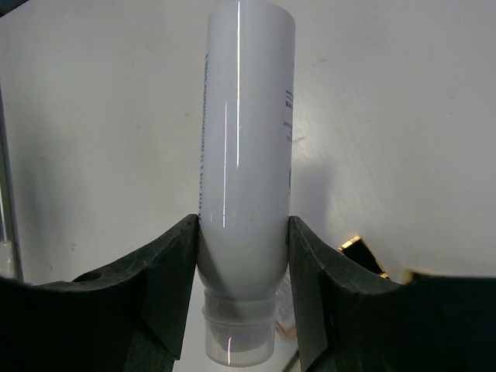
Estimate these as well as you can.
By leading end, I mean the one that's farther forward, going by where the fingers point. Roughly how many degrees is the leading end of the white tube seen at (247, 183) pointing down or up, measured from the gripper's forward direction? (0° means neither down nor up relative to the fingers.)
up by 38 degrees

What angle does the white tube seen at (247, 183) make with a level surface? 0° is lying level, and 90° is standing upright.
6 degrees

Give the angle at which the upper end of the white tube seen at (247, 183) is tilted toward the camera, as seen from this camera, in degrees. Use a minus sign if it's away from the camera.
-2

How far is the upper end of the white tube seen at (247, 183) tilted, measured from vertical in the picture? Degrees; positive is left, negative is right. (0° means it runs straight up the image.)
-4

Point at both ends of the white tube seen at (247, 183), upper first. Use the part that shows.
(259, 0) and (235, 366)

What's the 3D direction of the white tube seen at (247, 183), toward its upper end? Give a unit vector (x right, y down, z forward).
(0.06, -1.00, 0.02)

